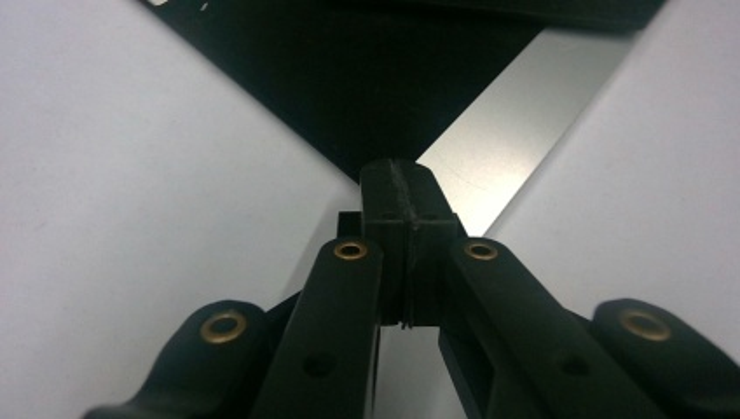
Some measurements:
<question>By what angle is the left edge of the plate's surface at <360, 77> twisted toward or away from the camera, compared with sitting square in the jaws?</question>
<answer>5° toward.</answer>
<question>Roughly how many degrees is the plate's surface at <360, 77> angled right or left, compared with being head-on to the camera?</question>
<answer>5° right.</answer>
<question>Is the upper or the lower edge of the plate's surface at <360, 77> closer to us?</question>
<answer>Lower.</answer>
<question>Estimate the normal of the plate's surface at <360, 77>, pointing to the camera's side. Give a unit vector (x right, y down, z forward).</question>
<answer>[0.09, -0.37, -0.92]</answer>
